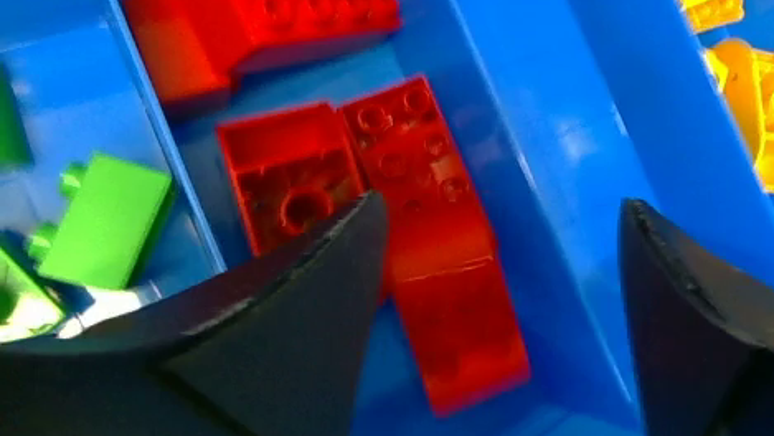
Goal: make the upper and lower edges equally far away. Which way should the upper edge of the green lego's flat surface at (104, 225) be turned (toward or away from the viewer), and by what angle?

turn it toward the viewer by 5 deg

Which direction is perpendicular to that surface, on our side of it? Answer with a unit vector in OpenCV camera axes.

[0.20, -0.09, -0.97]

